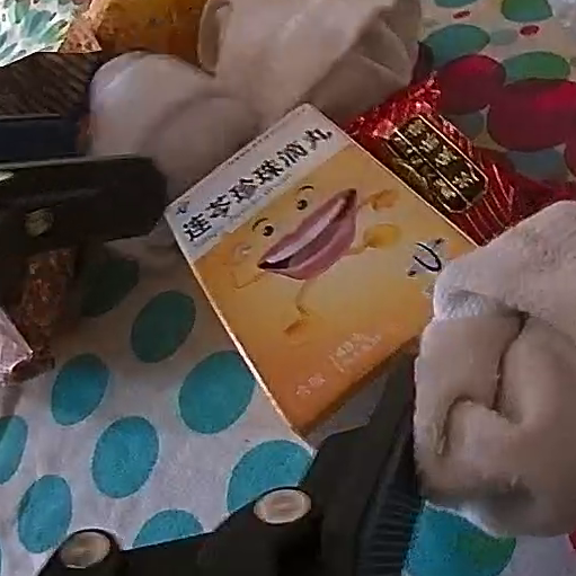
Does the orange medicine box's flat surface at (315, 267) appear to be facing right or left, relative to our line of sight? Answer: Left.
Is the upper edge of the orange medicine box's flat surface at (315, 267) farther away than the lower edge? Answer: Yes.
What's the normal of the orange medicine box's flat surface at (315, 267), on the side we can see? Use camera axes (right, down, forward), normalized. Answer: x=-0.42, y=-0.56, z=-0.72
